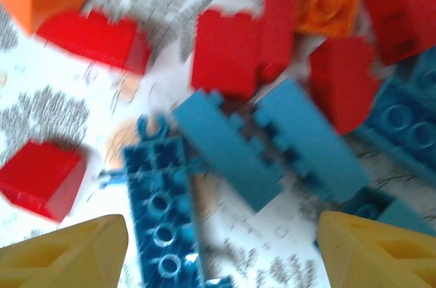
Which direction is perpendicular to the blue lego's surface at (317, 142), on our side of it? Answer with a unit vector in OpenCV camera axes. [-0.07, 0.08, -0.99]
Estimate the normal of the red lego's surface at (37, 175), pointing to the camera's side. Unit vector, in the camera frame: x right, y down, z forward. [0.26, -0.51, -0.82]
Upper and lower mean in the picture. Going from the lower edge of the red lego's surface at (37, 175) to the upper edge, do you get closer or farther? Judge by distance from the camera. Farther.
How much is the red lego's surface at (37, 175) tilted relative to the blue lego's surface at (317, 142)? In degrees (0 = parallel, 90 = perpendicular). 41°.
